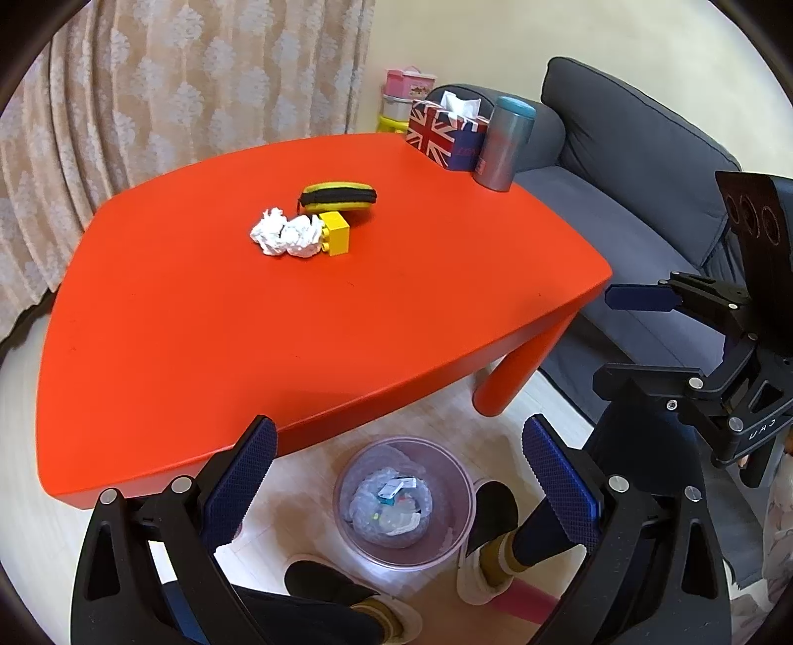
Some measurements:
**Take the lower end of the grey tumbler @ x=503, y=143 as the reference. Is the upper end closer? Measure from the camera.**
yes

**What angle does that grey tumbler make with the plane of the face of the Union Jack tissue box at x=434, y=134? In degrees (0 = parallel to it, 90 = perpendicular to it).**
1 degree

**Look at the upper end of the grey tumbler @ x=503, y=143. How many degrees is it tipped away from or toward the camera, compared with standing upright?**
toward the camera by 1 degree

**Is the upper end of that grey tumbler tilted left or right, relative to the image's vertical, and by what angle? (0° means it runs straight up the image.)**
right by 18 degrees

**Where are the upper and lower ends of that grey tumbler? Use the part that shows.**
x=517, y=99 and x=489, y=188

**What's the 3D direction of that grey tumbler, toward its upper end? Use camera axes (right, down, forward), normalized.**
[0.12, -0.63, -0.77]

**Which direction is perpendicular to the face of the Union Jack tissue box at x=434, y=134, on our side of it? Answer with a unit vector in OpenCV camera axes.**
[-0.89, 0.26, -0.37]

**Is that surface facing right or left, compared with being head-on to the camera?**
left

